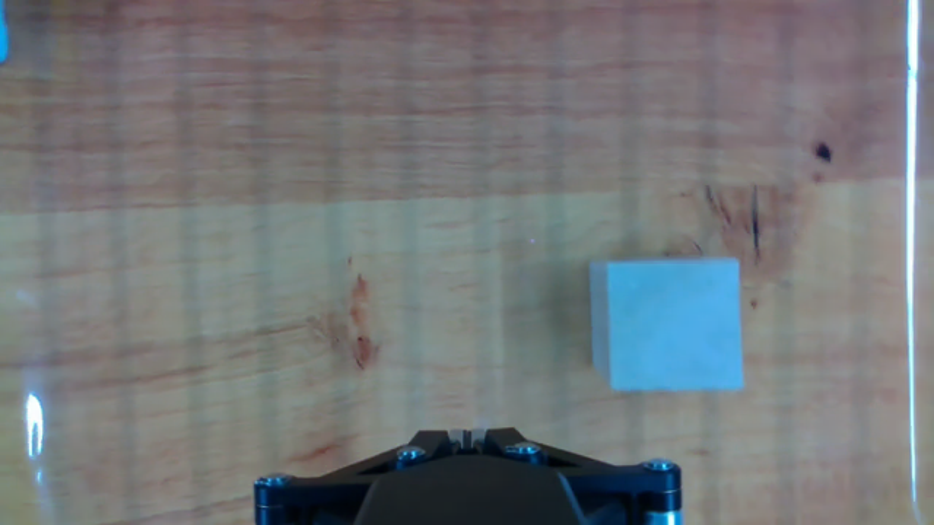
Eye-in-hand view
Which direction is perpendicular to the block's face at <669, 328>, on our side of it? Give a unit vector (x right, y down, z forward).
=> [-0.05, 0.01, -1.00]
